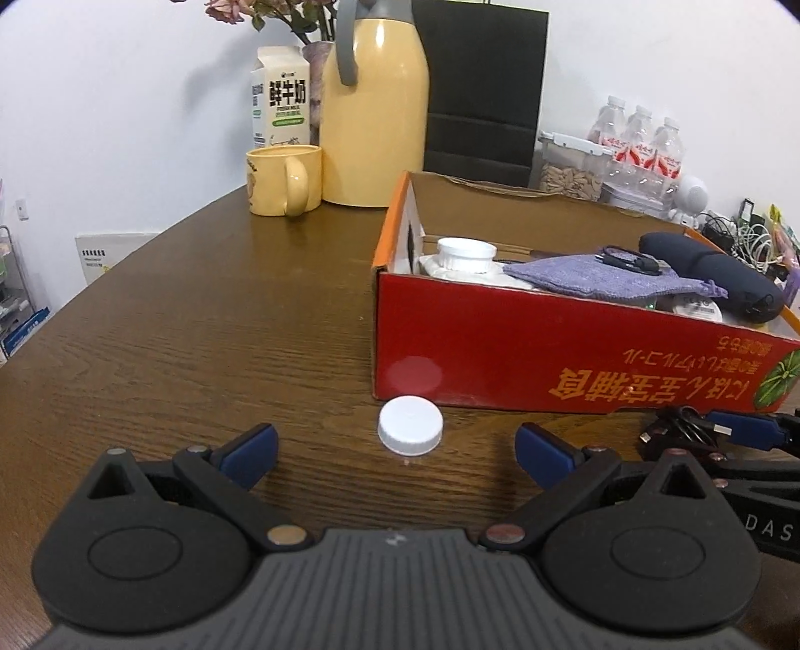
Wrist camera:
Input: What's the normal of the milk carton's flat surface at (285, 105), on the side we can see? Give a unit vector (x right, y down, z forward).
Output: (0.58, 0.46, -0.67)
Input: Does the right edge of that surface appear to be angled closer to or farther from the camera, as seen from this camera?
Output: farther
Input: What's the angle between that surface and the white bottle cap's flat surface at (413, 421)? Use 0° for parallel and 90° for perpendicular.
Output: 83°
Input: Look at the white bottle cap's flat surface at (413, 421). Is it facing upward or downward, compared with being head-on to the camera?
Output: up
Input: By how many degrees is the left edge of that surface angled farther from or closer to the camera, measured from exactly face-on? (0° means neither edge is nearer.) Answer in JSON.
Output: {"direction": "closer", "degrees": 7}
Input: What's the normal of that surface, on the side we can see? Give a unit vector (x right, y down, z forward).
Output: (0.07, -0.77, -0.63)
